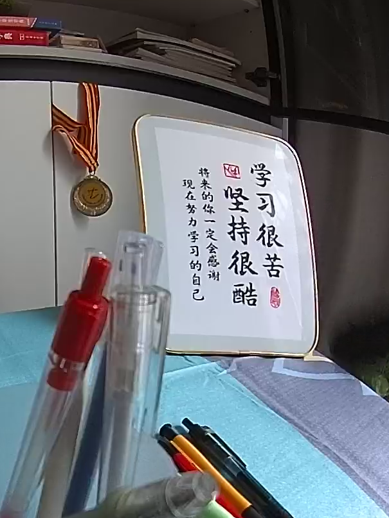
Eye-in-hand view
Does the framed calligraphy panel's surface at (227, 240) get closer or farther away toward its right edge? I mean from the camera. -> Farther away
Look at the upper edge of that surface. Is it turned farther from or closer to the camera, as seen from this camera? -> Farther
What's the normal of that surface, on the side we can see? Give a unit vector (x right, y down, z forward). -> (0.37, -0.20, -0.91)
